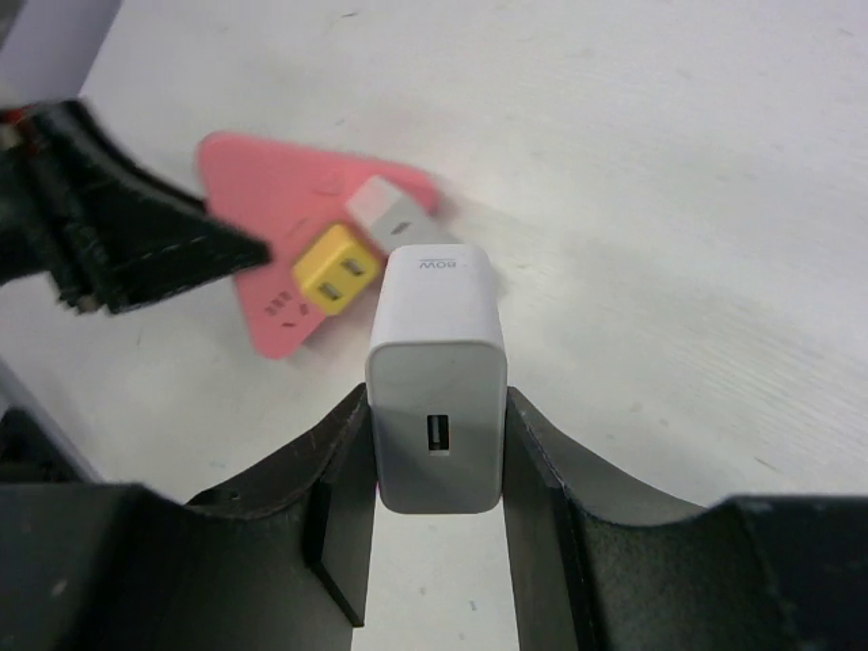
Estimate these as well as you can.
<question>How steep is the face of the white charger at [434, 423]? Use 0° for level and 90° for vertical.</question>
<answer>42°</answer>
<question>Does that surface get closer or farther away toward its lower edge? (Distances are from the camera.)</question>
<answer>farther away</answer>
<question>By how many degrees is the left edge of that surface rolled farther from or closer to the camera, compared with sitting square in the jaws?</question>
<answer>0°</answer>
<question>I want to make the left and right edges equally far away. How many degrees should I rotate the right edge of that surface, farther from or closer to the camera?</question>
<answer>turn it 1° farther from the camera</answer>
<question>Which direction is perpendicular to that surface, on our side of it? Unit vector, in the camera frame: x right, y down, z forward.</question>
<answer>(-0.02, 0.41, -0.91)</answer>
